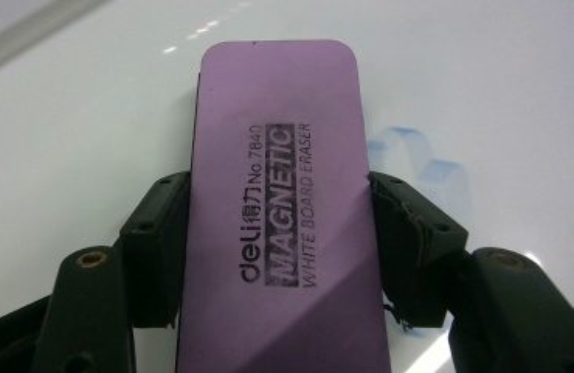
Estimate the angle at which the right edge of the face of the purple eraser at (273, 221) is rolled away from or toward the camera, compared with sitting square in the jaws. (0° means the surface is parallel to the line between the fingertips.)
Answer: 3 degrees toward
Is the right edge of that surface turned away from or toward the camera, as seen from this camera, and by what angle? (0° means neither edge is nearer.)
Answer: 2 degrees away
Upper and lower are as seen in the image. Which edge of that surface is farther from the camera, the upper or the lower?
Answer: Upper
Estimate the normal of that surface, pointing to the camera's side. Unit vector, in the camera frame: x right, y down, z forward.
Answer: x=0.07, y=-0.30, z=-0.95
